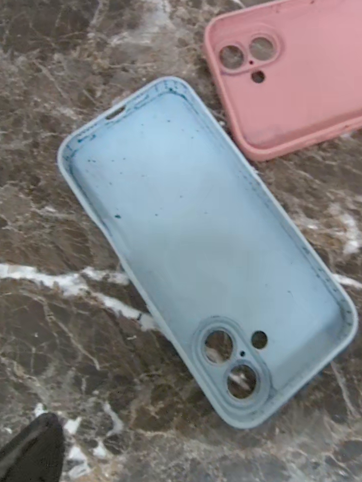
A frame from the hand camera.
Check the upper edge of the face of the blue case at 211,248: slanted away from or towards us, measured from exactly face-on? Away
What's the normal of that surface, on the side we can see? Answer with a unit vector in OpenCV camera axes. [-0.08, -0.22, -0.97]
